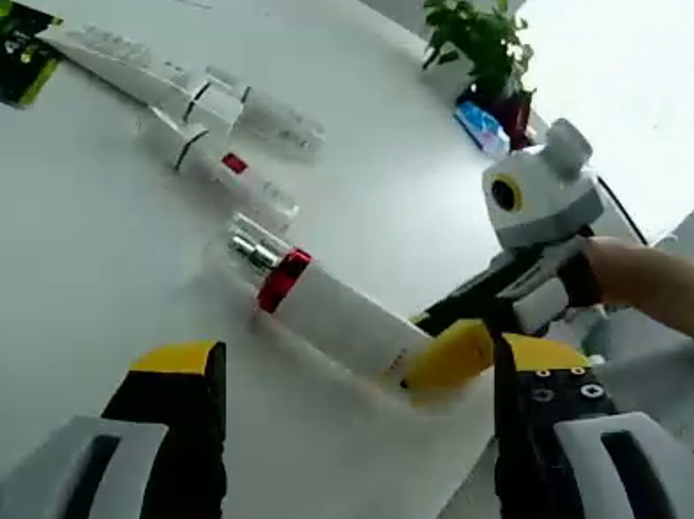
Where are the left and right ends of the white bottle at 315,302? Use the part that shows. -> 224,229 and 411,368
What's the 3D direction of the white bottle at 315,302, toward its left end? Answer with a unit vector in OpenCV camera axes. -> (-0.80, -0.60, -0.02)
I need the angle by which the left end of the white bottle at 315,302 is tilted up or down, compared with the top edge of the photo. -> Up by 37°.
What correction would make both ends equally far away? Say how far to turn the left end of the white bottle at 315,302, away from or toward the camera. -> Turn it away from the camera by 1°.
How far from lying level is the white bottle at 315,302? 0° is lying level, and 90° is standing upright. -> 8°.
